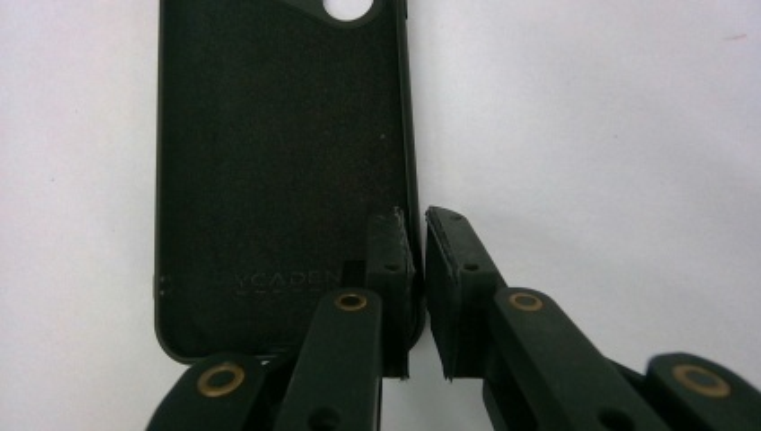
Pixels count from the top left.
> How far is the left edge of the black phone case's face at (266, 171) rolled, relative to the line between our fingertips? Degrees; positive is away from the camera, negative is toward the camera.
2
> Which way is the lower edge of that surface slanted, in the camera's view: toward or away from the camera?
Toward.
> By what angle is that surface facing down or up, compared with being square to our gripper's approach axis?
Up by 24°.
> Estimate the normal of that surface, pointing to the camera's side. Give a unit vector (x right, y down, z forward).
(-0.03, -0.10, -0.99)
